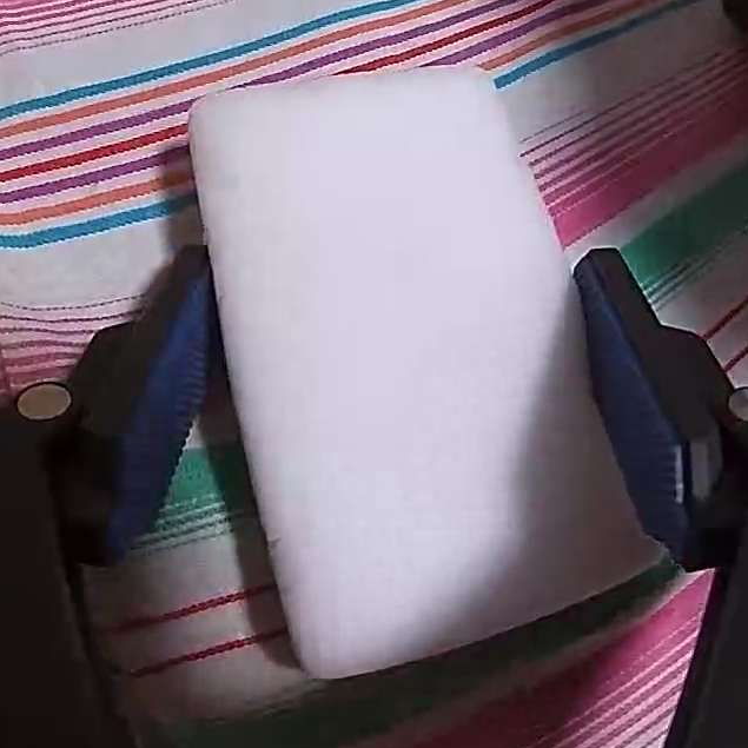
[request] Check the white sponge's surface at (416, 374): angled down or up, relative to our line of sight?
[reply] Up.
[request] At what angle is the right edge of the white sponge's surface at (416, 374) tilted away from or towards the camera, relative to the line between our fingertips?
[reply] 7° away.
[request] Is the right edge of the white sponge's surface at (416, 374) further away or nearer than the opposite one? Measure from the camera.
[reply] Further away.
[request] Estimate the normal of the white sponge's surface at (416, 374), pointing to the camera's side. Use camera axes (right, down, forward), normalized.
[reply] [0.10, -0.17, -0.98]
